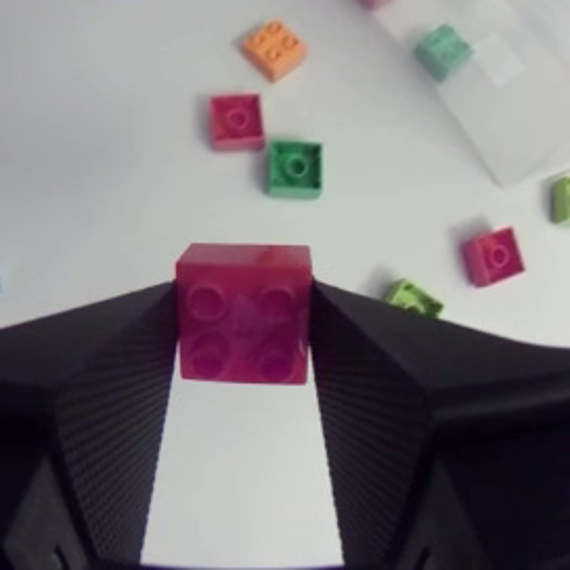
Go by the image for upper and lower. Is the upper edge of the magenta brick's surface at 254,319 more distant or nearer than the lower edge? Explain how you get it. Normal (right, down, forward): (-0.01, 0.28, -0.96)
Result: Nearer
